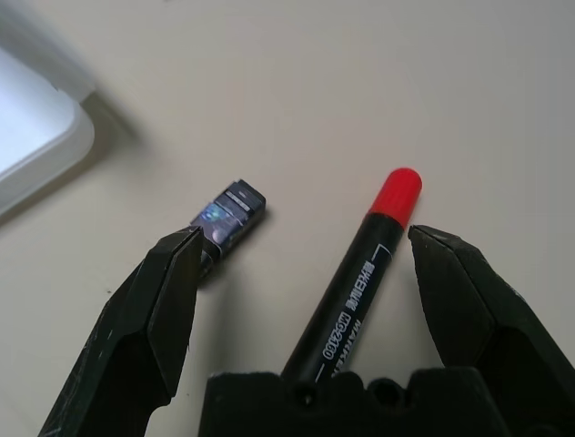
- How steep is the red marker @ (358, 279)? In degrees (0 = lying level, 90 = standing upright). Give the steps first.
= Ends: upper (408, 168); lower (306, 393)
Axis, lower to upper (right, down, forward): x=0.46, y=-0.79, z=0.40
Up: x=0.10, y=-0.36, z=-0.93
Result: 3°
